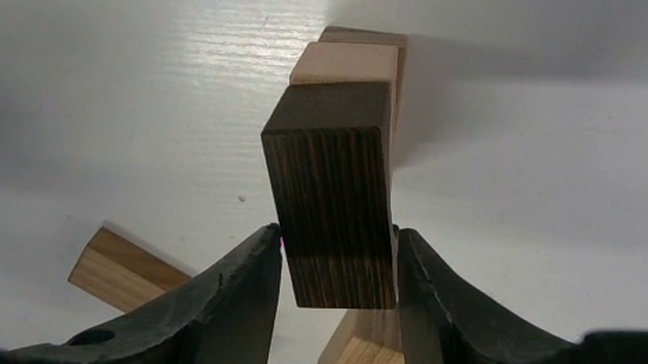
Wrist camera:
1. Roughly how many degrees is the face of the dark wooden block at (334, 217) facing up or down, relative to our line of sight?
35° down.
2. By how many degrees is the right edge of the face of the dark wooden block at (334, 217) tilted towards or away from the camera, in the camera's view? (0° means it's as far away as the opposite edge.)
6° towards.
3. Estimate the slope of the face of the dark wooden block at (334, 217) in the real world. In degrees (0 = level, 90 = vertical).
4°.
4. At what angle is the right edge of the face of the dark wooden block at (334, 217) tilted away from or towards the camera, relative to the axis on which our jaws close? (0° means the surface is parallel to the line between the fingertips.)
3° towards.
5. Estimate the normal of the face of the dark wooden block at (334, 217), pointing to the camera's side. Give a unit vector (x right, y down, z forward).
x=-0.11, y=0.52, z=-0.85
